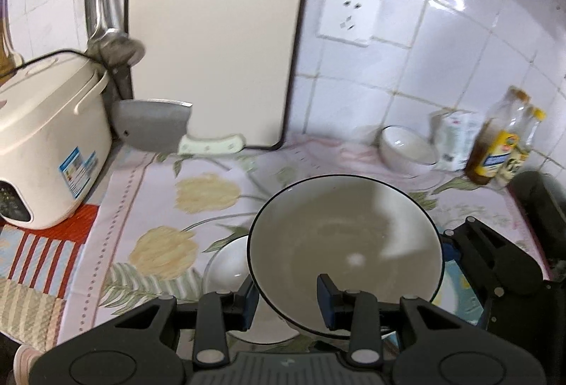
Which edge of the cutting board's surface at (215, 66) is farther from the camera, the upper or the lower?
Lower
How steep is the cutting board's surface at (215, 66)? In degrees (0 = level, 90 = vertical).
80 degrees
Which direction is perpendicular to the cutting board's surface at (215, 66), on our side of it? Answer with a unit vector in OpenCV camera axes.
[0.02, 0.63, -0.78]
